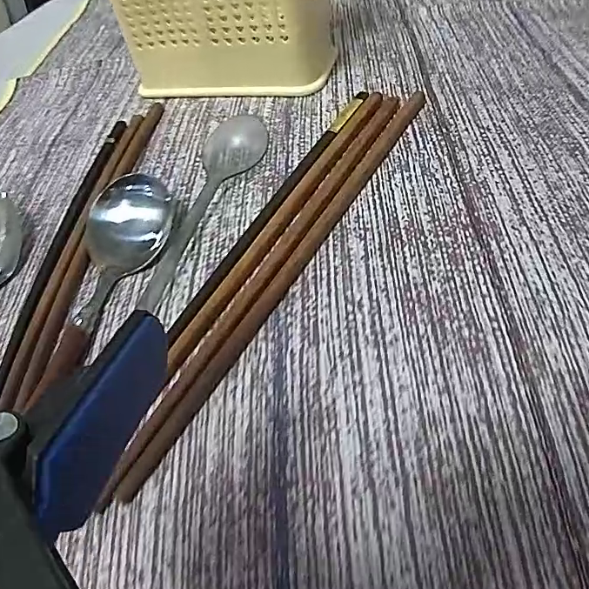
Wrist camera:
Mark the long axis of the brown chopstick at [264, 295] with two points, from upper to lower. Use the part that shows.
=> [417, 90] and [116, 498]
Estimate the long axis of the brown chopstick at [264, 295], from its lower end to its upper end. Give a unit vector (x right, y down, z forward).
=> [0.51, -0.73, 0.45]
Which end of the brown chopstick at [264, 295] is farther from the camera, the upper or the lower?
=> the upper end
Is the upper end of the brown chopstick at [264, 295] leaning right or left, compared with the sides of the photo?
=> right
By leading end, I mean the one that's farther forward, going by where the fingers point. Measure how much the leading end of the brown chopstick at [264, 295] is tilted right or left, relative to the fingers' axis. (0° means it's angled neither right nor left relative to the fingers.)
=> right by 27°
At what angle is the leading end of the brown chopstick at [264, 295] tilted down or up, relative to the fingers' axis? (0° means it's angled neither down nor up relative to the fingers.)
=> up by 26°
